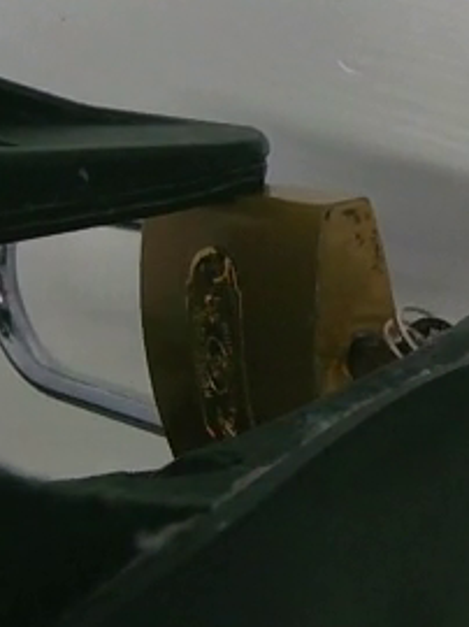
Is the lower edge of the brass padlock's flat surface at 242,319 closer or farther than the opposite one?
Farther

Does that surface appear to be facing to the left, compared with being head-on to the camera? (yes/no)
Yes

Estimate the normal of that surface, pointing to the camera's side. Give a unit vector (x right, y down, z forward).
x=-0.76, y=0.20, z=-0.62

